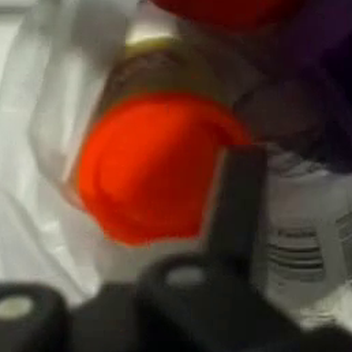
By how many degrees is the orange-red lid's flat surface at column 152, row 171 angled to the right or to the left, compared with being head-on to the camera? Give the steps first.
Normal (right, down, forward): [0.17, 0.48, -0.86]
Result: To the right by 10°.

